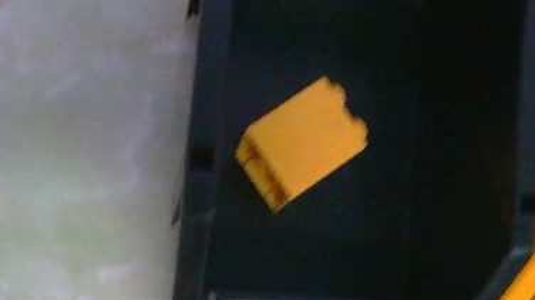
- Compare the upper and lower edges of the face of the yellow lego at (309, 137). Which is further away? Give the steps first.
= Normal (right, down, forward): (0.17, -0.29, -0.94)
Result: the upper edge
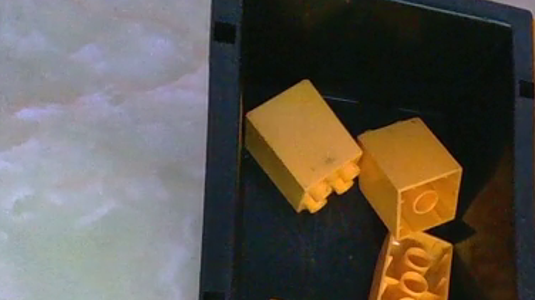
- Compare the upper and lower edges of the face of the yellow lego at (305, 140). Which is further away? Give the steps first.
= Normal (right, down, forward): (0.06, -0.38, -0.92)
Result: the upper edge
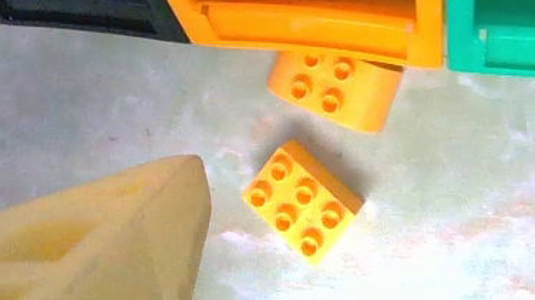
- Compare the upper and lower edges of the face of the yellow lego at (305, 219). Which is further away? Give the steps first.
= Normal (right, down, forward): (-0.38, 0.18, -0.91)
Result: the lower edge
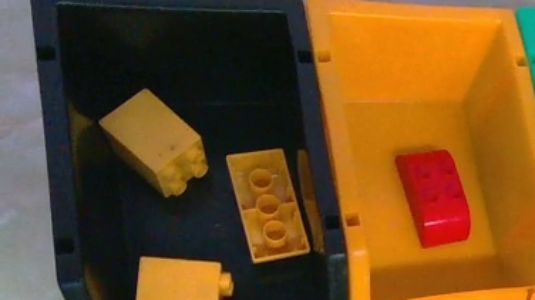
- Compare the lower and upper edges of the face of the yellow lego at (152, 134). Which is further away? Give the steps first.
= Normal (right, down, forward): (0.01, -0.47, -0.88)
Result: the upper edge
